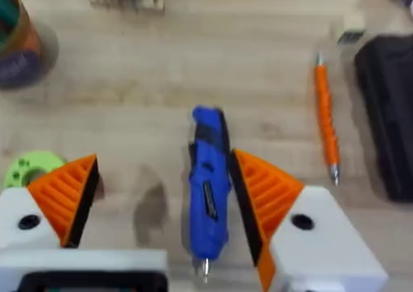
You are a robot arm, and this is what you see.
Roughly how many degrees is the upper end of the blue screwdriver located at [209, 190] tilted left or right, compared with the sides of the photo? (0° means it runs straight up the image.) 3° right.
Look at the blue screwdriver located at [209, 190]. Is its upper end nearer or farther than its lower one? Farther.
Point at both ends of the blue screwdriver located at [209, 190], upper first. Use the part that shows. [214, 106] and [204, 281]
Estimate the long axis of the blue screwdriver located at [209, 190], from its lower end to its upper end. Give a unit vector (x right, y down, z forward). [0.06, -0.94, 0.33]
